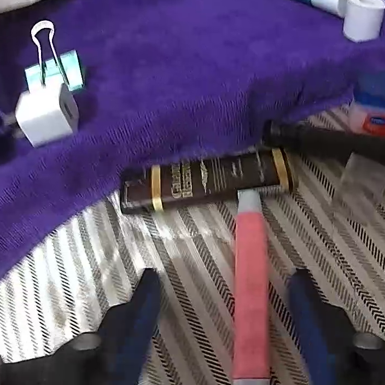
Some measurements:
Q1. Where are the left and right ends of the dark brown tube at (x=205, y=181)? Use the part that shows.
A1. (x=119, y=196) and (x=291, y=166)

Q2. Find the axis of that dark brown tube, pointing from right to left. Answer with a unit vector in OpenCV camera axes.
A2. [-0.98, 0.17, 0.08]

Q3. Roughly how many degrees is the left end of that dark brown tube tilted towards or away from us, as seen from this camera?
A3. Away by 2 deg.

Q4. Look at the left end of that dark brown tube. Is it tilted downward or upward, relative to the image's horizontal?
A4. Down.

